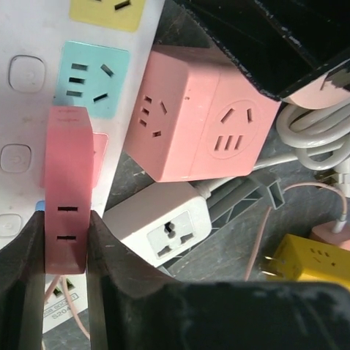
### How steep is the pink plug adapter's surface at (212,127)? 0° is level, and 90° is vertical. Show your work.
Normal (right, down, forward): x=0.53, y=0.48, z=-0.70
Up: x=0.53, y=0.50, z=-0.68
Result: 1°

